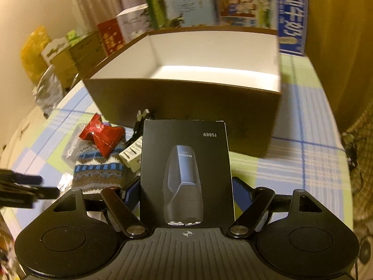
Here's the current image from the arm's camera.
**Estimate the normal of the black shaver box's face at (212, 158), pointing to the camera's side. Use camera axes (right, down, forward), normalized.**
x=0.01, y=-0.43, z=-0.90

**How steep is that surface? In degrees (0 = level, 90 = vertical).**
17 degrees

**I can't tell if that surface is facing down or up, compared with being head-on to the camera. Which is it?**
up

